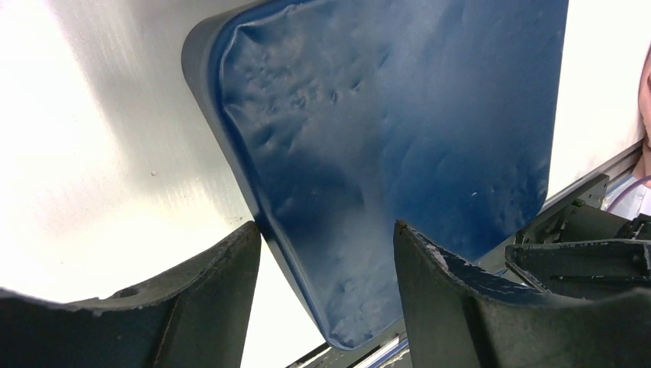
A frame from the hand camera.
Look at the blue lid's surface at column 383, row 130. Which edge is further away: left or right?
Right.
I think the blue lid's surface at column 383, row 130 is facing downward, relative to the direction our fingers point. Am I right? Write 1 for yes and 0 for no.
0
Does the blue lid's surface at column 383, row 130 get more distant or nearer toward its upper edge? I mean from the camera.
Nearer.
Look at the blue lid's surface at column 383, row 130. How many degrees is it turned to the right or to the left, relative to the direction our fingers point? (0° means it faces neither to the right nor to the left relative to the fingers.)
31 degrees right.
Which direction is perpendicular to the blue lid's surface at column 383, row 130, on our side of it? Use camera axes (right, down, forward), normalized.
(0.47, 0.34, -0.82)
